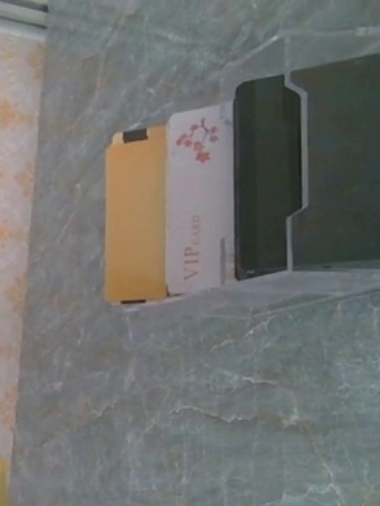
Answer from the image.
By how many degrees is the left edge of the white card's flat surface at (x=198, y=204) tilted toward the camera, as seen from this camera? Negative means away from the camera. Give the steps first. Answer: Normal (right, down, forward): x=-0.27, y=-0.26, z=-0.93
Result: -16
